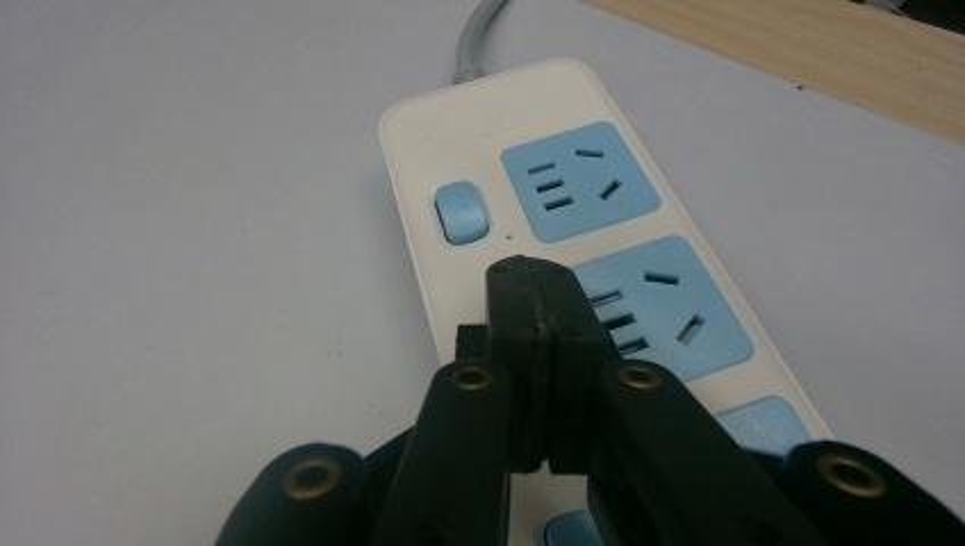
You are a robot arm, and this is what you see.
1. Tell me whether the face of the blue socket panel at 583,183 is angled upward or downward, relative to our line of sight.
Up
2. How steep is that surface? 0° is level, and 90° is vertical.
1 deg
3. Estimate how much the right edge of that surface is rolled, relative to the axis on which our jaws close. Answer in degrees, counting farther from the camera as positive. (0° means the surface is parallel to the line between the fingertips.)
-5
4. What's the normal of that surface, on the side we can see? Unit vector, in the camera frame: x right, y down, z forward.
[-0.09, -0.50, -0.86]
